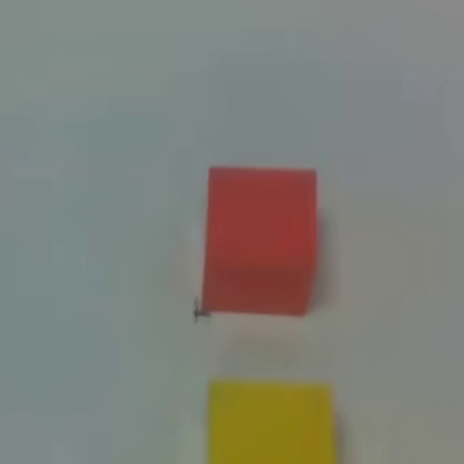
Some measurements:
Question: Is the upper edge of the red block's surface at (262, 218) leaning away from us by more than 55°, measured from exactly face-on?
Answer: nope

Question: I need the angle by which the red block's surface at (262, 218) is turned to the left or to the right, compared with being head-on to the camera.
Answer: 7° right

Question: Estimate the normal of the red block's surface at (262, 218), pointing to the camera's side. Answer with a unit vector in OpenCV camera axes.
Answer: [0.08, -0.54, -0.84]

